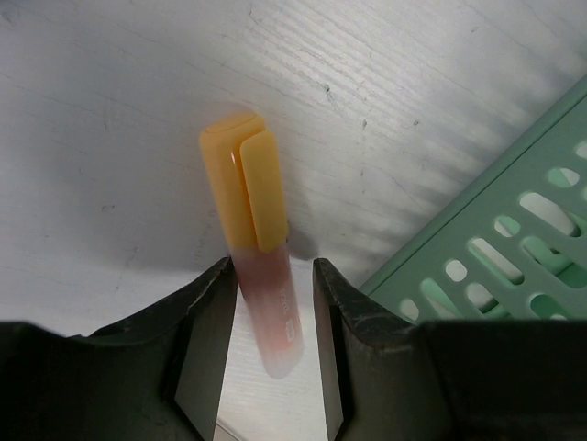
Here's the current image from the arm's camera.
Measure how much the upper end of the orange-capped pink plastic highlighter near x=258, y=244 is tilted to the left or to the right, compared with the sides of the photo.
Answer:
11° left
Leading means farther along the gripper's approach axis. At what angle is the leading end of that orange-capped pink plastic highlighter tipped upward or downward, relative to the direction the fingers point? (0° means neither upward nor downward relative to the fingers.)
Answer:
72° up
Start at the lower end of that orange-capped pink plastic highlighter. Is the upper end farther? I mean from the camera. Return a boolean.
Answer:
false
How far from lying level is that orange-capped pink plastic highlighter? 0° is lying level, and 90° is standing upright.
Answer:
1°
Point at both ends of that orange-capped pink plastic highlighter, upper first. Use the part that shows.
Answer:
x=233, y=115 and x=285, y=376
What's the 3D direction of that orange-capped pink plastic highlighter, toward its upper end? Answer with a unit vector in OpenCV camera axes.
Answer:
(-0.11, -0.84, -0.53)
